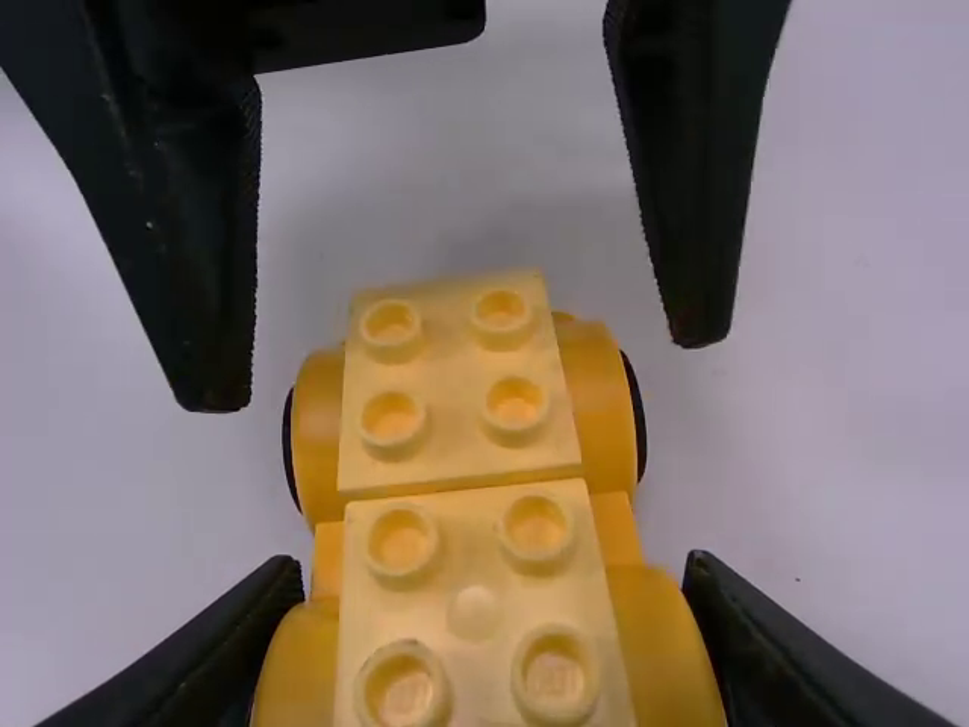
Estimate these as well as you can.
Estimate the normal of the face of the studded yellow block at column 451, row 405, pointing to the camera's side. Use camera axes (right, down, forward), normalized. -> (-0.05, -0.56, -0.83)
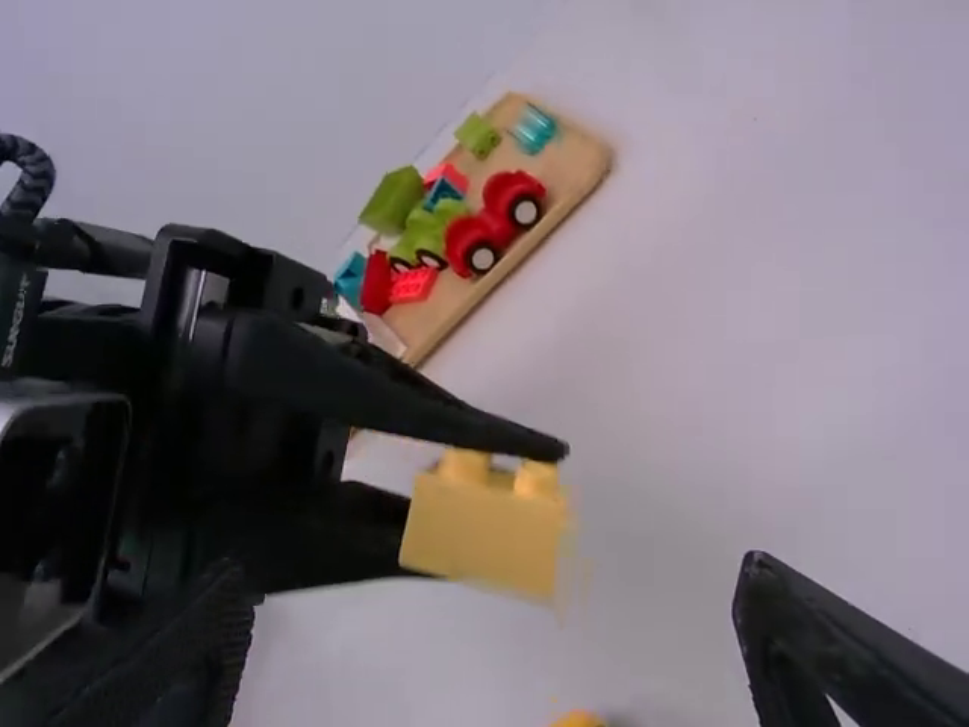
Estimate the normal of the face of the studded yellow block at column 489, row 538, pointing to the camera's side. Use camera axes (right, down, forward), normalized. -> (-0.07, 0.02, -1.00)
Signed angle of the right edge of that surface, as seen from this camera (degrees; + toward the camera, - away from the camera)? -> 4
